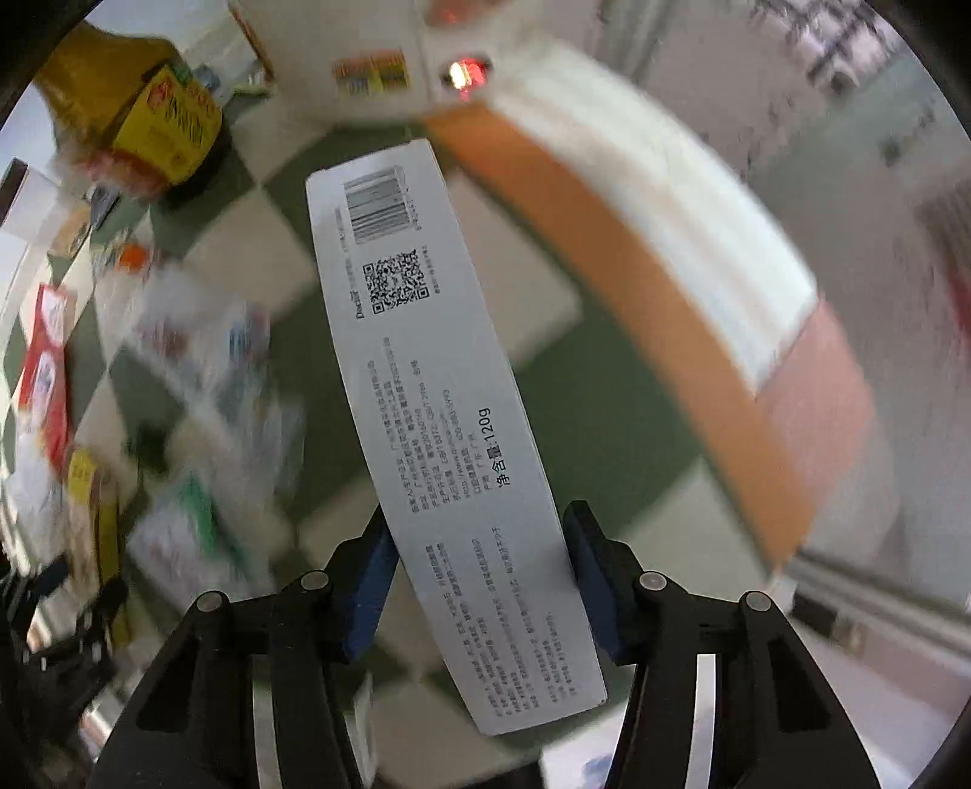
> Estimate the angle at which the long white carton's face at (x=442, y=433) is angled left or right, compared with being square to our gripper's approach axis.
1 degree right
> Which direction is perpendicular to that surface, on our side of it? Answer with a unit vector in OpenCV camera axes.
(0.02, -0.07, -1.00)
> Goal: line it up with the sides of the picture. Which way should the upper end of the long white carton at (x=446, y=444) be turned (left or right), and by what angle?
turn it 18 degrees right
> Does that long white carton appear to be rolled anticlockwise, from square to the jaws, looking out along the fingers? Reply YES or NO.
YES
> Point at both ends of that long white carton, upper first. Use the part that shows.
(x=362, y=154) and (x=550, y=725)
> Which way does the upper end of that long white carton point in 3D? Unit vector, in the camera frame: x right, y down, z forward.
(-0.31, -0.95, 0.06)
